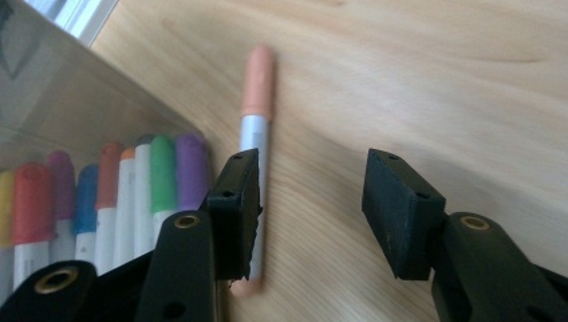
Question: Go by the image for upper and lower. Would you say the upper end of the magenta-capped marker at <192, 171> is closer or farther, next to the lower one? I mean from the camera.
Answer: Farther.

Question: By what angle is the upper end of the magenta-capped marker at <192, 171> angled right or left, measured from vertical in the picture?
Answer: 0 degrees.

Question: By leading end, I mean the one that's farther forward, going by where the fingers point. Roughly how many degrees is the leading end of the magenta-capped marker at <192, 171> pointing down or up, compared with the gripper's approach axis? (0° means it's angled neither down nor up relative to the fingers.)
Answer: 49 degrees up.

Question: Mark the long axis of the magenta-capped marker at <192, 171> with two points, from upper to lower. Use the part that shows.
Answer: <192, 133> and <192, 209>

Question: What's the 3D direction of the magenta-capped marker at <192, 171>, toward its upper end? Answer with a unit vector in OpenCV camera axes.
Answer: [-0.12, -0.91, 0.39]

